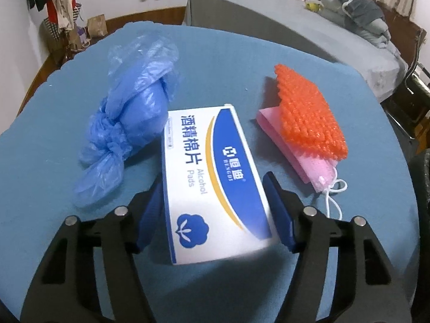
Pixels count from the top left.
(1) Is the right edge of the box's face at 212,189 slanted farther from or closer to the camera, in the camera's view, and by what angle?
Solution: farther by 4 deg
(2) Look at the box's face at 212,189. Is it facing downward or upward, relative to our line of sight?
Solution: up
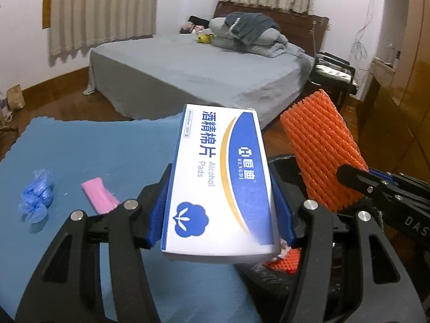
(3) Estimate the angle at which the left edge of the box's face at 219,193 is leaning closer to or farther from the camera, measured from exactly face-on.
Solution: closer by 8 deg
